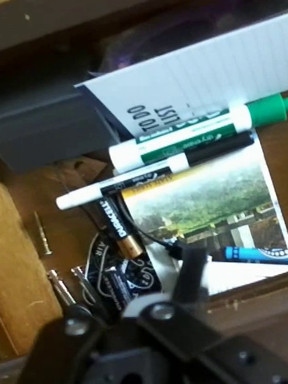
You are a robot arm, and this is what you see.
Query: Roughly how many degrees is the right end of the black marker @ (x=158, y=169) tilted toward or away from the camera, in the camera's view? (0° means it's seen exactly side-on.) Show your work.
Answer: Ends: right (x=254, y=137); left (x=56, y=204)
Axis, left to right (right, down, forward): (0.93, -0.33, -0.15)
Result: 7° toward the camera
